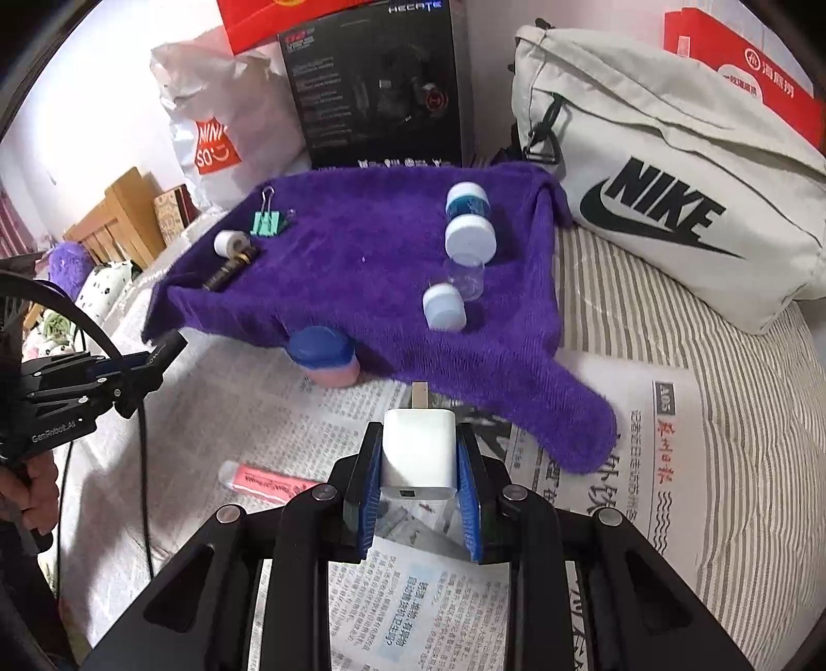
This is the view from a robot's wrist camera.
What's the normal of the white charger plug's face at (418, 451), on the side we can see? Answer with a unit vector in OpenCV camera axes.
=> [-0.09, -0.56, -0.82]
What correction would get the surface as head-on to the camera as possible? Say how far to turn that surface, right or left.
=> turn it right by 5°
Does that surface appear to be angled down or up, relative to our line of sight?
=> up
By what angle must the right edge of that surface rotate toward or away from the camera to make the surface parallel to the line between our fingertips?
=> turn it away from the camera by 4°
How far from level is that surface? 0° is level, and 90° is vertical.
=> 5°
